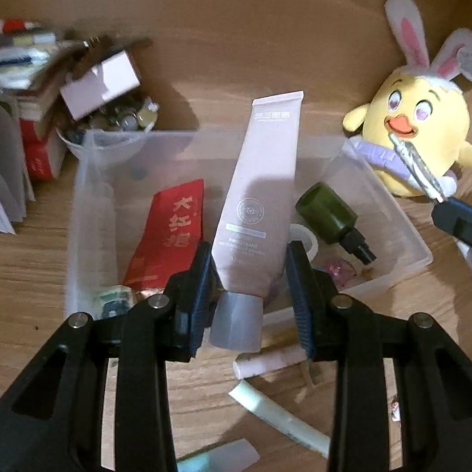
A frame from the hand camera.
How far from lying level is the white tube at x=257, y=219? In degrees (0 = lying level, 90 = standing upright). 12 deg
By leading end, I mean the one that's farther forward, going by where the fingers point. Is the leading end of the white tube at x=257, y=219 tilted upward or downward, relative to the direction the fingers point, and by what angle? 38 deg upward
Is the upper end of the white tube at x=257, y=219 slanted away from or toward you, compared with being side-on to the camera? away from me
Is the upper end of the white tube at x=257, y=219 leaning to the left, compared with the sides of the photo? no
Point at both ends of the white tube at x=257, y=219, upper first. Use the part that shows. x=278, y=87 and x=235, y=350
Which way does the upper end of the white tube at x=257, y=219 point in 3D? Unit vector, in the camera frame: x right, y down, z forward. (0.18, -0.89, 0.41)
